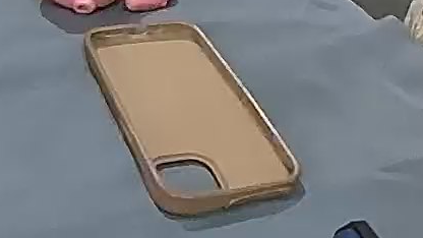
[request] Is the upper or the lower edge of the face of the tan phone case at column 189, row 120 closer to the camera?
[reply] the lower edge
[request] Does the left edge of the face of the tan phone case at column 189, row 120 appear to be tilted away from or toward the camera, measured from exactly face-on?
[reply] toward the camera
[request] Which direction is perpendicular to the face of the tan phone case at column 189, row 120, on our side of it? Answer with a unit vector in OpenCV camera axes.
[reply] x=0.15, y=-0.77, z=-0.62
